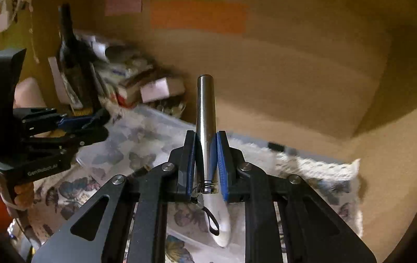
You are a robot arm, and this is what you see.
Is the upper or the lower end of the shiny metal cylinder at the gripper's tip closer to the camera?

Lower

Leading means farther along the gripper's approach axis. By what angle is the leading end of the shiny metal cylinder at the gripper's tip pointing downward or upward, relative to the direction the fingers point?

36 degrees up

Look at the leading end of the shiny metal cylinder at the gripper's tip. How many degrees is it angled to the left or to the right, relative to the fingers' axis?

1 degree right

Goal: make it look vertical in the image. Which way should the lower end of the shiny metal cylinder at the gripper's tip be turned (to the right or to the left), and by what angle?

0 degrees

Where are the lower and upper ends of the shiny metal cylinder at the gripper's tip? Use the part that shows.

(205, 193) and (206, 74)

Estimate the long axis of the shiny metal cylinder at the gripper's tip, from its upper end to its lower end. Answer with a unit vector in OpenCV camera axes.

(0.00, 0.89, -0.46)

